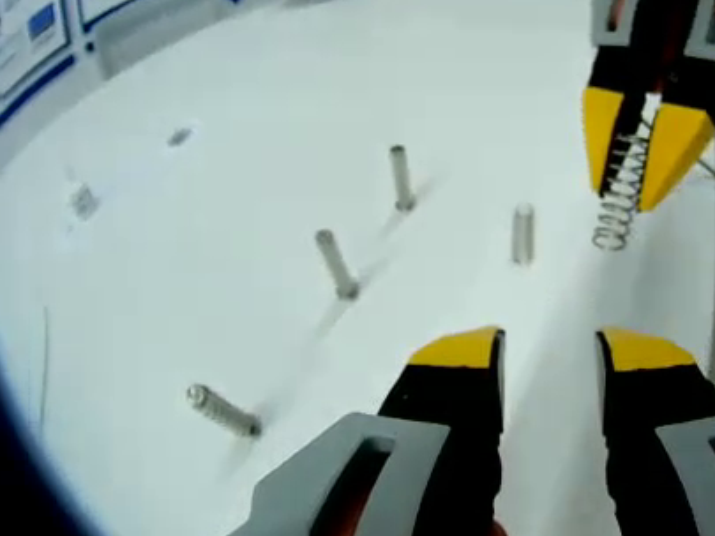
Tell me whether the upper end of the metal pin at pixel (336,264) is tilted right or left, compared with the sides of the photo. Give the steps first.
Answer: Ends: upper (320,229); lower (353,299)
Result: left
